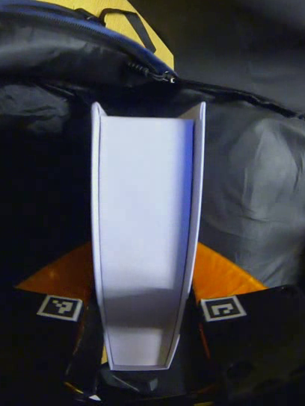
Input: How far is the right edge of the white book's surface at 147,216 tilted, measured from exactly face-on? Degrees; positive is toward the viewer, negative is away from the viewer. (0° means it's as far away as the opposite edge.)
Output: -4
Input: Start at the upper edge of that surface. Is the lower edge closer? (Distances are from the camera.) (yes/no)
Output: no
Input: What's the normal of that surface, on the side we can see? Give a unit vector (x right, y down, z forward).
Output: (0.08, 0.26, -0.96)
